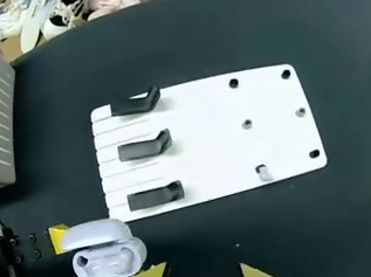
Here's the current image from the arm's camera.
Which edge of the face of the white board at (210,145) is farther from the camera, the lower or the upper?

upper

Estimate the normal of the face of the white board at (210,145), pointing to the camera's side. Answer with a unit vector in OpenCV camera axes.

(-0.06, -0.24, -0.97)

